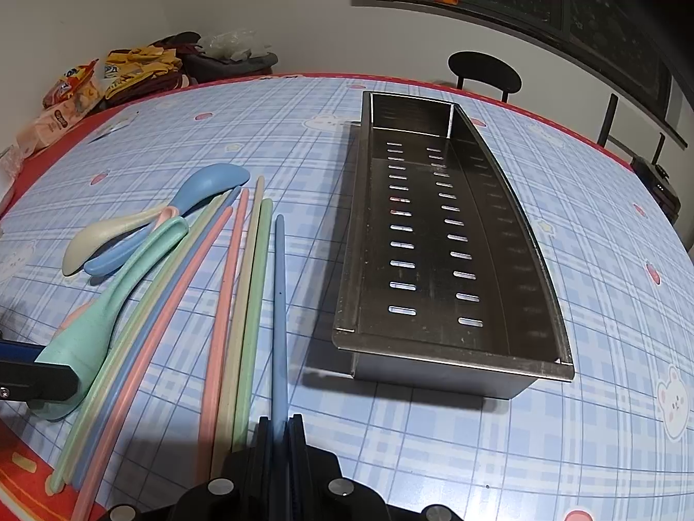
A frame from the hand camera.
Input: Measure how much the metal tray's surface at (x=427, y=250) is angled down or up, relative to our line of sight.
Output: 47° up
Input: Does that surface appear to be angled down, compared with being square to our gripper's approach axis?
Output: No
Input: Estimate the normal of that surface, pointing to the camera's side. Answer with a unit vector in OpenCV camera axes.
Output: x=0.02, y=-0.69, z=-0.72
